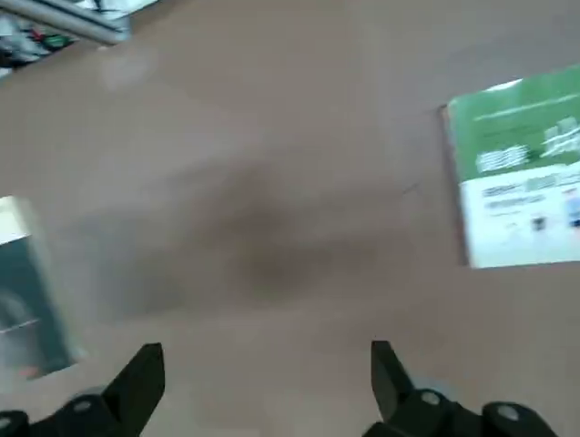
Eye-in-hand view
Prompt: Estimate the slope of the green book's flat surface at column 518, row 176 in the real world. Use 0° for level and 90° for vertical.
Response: 1 deg.

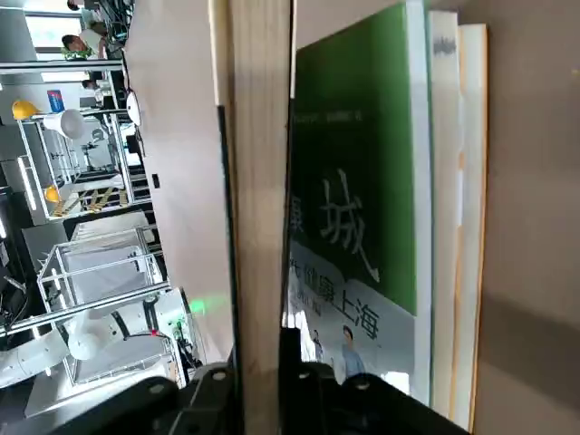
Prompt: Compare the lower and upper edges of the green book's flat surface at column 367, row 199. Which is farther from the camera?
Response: Lower.

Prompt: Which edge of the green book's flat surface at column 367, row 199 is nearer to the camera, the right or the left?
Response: Right.

